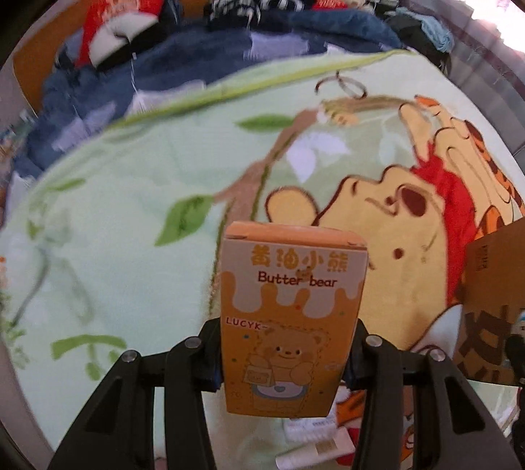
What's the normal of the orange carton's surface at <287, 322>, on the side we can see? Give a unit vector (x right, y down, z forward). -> (-0.11, 0.10, -0.99)
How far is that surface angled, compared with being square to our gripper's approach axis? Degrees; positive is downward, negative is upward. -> -8
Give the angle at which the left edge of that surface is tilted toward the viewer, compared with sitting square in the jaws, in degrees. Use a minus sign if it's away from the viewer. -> -1
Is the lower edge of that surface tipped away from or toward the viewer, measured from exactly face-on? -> away
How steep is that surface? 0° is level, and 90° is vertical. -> 25 degrees
